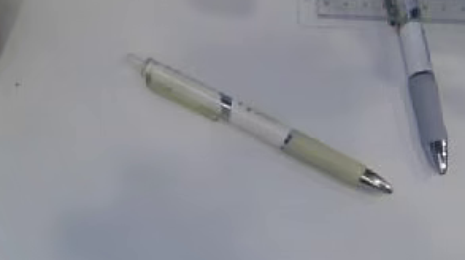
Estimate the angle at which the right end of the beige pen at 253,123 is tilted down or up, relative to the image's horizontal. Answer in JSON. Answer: {"direction": "down", "degrees": 26}
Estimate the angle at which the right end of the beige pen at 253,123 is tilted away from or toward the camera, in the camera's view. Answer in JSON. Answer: {"direction": "toward", "degrees": 3}
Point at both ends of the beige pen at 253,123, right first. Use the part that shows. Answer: 392,191 and 127,61
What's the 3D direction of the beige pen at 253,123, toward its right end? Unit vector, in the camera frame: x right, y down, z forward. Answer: (0.88, 0.47, -0.07)
